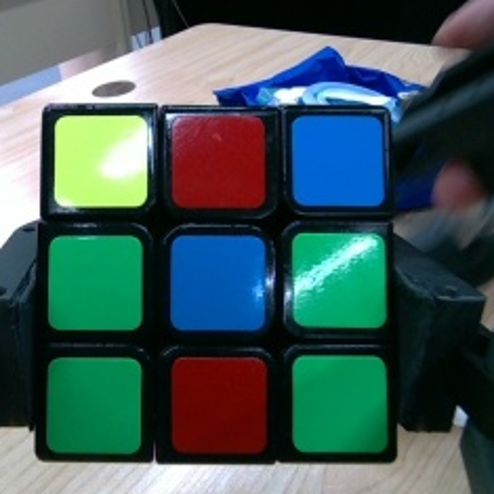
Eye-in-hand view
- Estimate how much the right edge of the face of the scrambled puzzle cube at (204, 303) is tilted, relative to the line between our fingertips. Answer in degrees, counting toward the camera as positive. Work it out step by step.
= Normal (right, down, forward): x=0.17, y=-0.07, z=-0.98
Line between the fingertips: x=0.98, y=0.00, z=0.21
Result: 2
